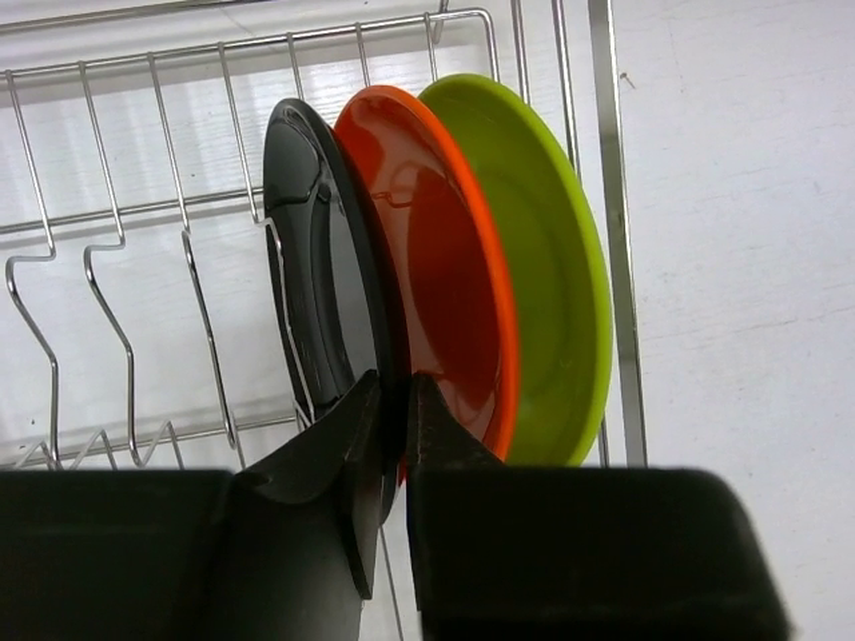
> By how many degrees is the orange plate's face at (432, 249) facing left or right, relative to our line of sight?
46° left
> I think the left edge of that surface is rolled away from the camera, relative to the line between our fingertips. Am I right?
yes
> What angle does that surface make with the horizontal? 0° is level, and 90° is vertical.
53°
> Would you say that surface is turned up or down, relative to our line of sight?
down
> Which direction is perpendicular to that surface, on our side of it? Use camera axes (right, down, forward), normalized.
[-0.72, 0.22, -0.65]
